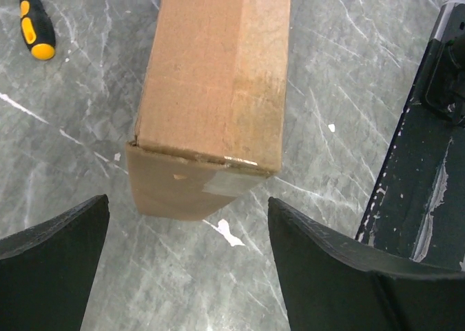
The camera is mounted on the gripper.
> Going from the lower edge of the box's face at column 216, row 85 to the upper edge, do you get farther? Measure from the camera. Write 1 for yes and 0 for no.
1
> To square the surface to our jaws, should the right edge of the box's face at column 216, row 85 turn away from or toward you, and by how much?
turn it 7 deg toward me
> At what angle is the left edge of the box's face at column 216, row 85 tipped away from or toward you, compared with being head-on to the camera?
12 deg toward
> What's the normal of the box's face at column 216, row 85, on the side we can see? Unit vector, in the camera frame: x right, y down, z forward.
[0.23, -0.29, -0.93]
